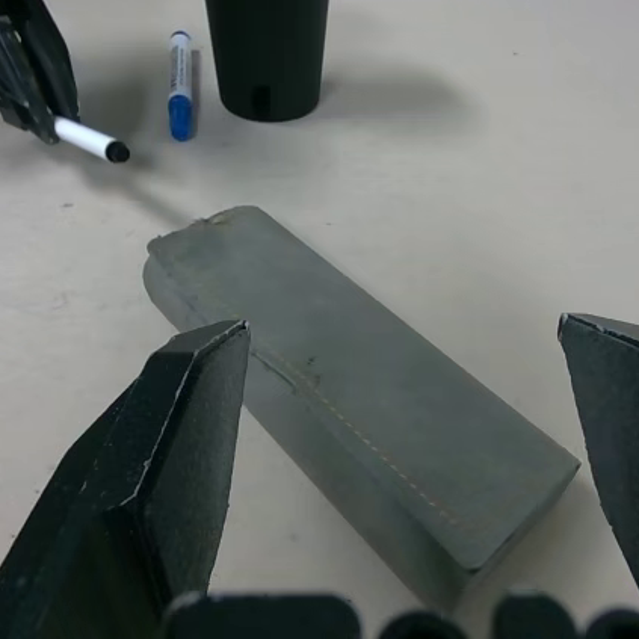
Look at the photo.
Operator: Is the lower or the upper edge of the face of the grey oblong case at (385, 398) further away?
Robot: the upper edge
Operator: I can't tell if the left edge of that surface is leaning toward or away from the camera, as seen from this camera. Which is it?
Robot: toward the camera
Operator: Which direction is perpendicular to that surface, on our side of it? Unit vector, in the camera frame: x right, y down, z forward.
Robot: x=0.09, y=-0.72, z=-0.68
